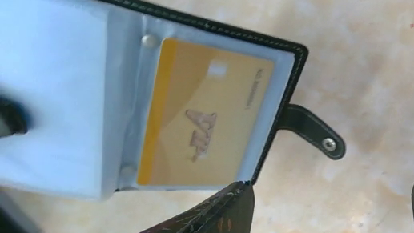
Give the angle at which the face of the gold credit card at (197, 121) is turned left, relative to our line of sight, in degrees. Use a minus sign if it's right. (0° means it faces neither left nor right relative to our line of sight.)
-2
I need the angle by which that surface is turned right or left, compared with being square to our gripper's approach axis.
Right by 20°.
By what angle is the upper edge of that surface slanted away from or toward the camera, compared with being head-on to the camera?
Toward by 31°.
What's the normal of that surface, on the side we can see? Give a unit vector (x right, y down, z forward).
(0.04, 0.51, -0.86)
